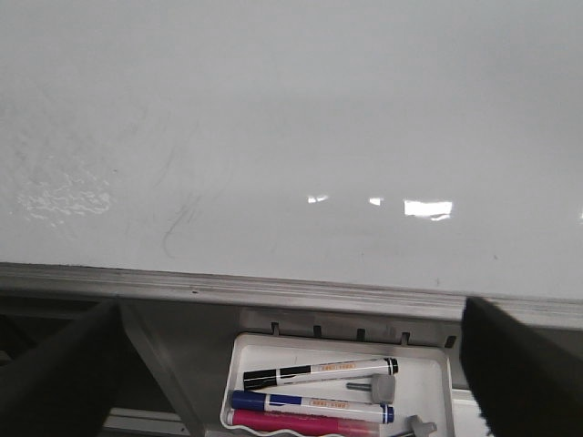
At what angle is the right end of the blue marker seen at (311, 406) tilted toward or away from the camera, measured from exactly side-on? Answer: toward the camera by 3 degrees
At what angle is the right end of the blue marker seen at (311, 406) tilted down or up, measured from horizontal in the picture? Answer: down by 6 degrees
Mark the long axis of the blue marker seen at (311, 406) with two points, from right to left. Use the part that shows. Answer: (393, 415) and (231, 399)
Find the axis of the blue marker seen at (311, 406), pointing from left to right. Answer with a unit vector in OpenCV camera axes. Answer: (0.99, 0.05, -0.11)
